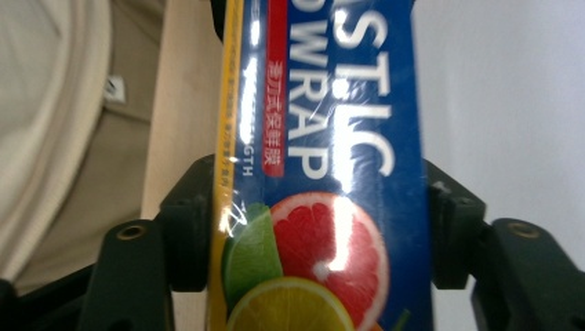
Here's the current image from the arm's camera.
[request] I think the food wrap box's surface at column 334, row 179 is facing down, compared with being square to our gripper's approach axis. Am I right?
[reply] No.
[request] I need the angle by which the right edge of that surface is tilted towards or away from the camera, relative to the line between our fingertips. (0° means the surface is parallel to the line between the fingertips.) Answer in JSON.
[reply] {"direction": "away", "degrees": 3}
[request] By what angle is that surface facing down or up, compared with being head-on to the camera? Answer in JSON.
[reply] {"direction": "up", "degrees": 4}
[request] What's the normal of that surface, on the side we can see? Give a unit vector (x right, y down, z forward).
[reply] [0.06, -0.11, -0.99]
